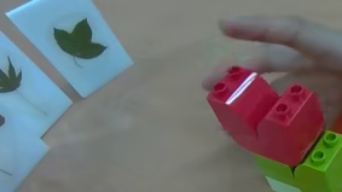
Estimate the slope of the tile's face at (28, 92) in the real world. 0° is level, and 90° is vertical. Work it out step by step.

Normal (right, down, forward): (0.75, 0.17, -0.64)
Up: (-0.43, -0.68, -0.59)
Result: 87 degrees

